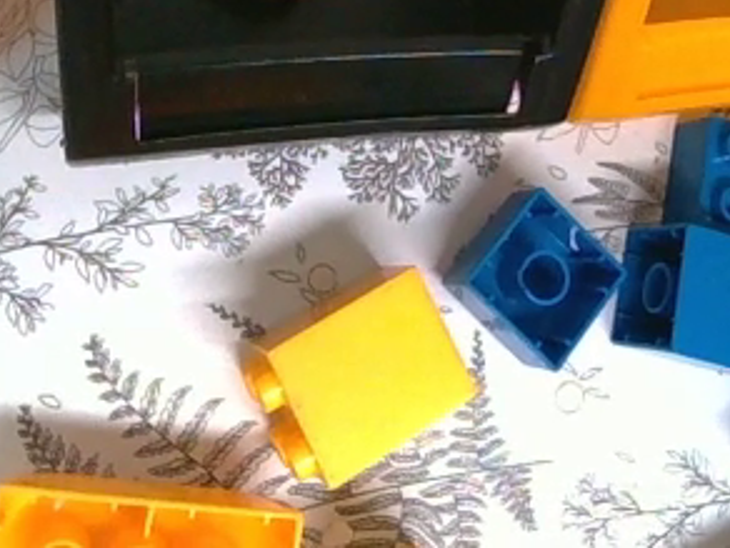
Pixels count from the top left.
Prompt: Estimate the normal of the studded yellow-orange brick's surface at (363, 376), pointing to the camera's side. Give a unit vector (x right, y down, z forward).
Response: x=0.24, y=0.00, z=-0.97

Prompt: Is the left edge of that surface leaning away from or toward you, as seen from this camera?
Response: Toward

